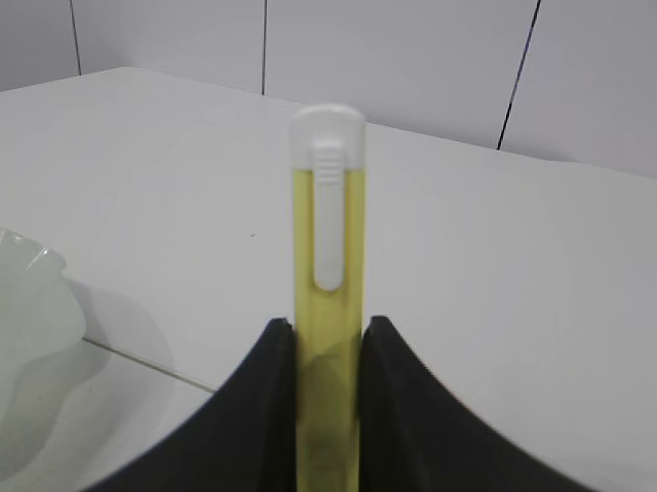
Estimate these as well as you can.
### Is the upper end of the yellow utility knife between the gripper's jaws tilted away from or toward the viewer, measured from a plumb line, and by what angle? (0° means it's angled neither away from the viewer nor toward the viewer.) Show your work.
Ends: upper <330, 105>; lower <326, 491>
Axis, lower to upper (right, down, forward): x=0.01, y=-0.97, z=-0.25
Up: x=0.10, y=-0.85, z=-0.51
Result: away by 16 degrees

